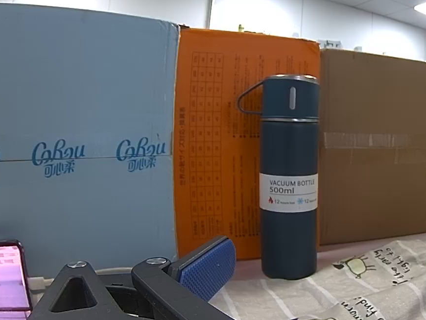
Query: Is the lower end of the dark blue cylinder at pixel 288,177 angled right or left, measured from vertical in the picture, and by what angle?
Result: 1 degree left
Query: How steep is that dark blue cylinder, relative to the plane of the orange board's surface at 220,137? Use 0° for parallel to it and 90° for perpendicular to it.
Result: 0 degrees
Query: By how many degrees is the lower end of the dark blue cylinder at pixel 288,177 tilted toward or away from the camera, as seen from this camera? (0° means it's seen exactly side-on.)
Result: 6 degrees away
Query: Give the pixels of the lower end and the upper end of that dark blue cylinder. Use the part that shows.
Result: 288,279 and 291,75
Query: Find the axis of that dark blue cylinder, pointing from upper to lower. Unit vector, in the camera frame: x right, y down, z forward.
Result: [-0.01, 1.00, 0.06]
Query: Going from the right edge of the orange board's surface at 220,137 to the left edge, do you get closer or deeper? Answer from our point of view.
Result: closer
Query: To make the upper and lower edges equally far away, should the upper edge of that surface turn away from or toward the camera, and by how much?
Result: 0 degrees
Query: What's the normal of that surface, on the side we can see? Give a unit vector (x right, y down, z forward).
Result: [0.16, 0.06, -0.99]
